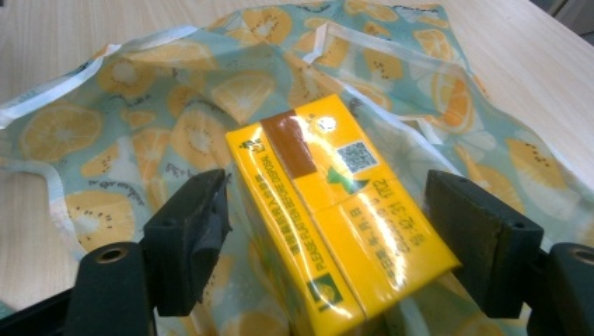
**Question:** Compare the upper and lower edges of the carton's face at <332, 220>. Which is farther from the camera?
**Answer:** upper

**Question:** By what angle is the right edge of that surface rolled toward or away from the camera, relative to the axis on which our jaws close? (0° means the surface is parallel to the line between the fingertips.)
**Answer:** 1° toward

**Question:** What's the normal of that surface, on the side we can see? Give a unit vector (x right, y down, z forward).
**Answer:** x=-0.01, y=-0.52, z=-0.85

